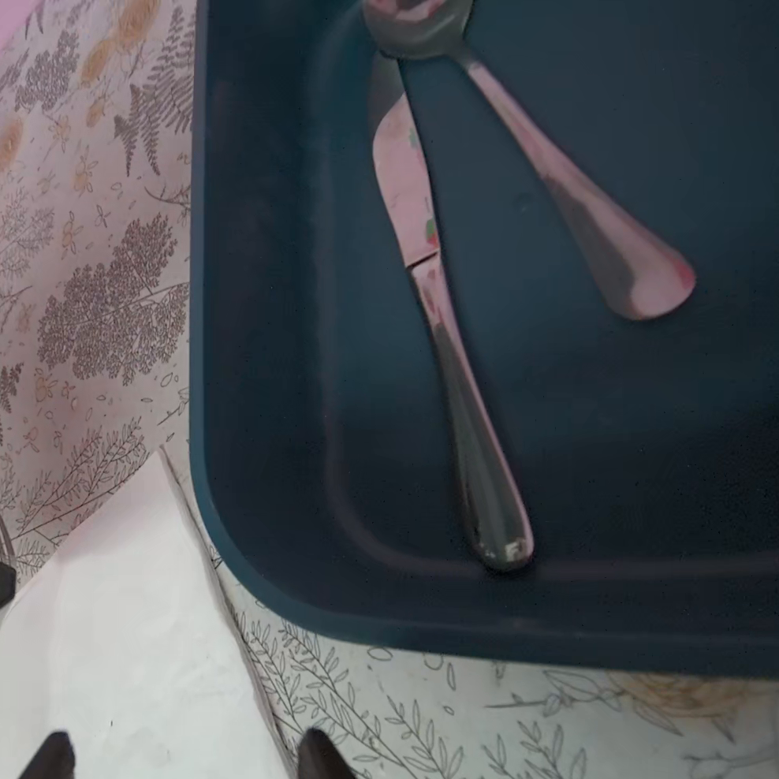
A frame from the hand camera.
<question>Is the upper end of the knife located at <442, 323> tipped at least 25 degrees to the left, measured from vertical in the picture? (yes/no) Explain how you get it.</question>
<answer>Ends: upper <372, 57>; lower <507, 571>
Result: No</answer>
